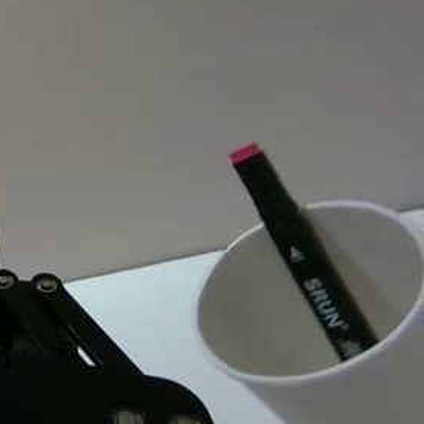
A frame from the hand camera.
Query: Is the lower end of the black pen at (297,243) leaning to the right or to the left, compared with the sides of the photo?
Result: to the right
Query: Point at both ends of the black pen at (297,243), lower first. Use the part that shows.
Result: (364,355) and (241,148)
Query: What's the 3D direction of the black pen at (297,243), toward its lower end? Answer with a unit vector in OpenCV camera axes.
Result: x=0.43, y=0.90, z=0.00
